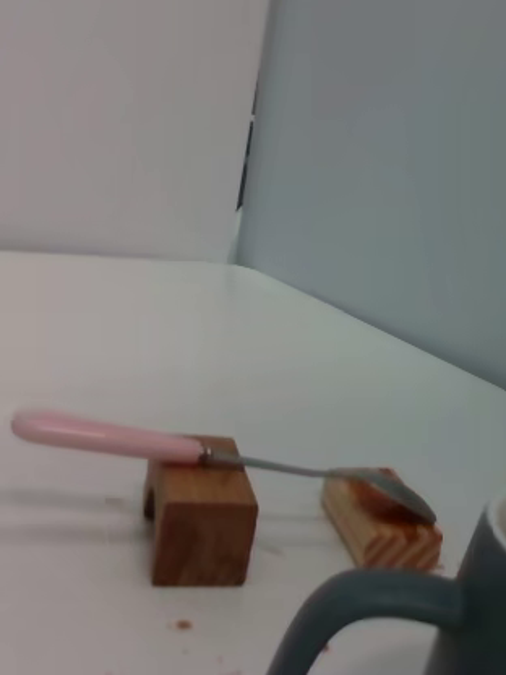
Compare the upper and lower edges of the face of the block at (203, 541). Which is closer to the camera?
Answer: upper
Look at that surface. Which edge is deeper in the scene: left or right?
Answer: right
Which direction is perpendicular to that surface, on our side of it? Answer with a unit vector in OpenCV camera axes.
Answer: (0.19, 0.24, -0.95)
